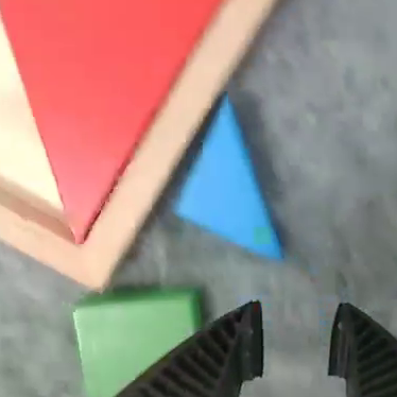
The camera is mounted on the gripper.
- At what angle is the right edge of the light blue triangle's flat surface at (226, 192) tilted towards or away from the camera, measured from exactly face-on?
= 6 degrees towards.
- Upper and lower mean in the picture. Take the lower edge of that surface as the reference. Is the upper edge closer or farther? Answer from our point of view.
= Closer.
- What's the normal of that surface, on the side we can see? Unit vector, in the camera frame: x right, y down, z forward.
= (-0.16, 0.20, -0.97)
